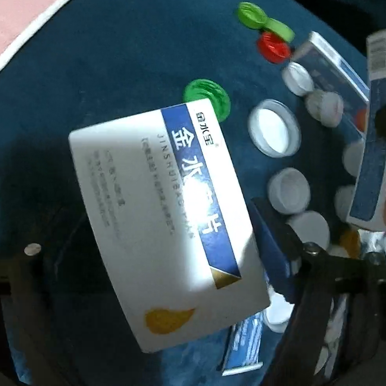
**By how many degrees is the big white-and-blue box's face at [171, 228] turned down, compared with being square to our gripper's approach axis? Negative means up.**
-29

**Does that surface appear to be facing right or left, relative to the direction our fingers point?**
right

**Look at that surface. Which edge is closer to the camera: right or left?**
left

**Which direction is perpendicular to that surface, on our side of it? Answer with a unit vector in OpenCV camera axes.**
[0.23, -0.02, -0.97]

